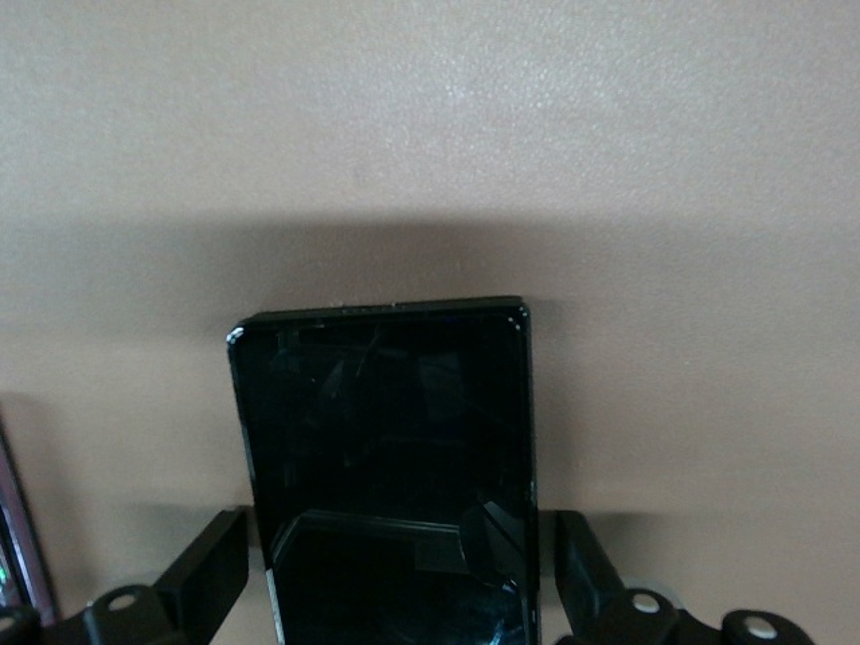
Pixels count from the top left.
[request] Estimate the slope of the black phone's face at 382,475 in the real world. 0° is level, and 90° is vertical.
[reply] 2°.
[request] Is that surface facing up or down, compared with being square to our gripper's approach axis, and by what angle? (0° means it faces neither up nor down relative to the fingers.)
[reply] Down by 8°.
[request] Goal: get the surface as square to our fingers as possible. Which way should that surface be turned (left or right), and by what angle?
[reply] Turn it right by 3°.
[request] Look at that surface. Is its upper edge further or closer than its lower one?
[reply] Closer.
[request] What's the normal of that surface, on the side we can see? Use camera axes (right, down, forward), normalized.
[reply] [-0.05, 0.21, -0.98]
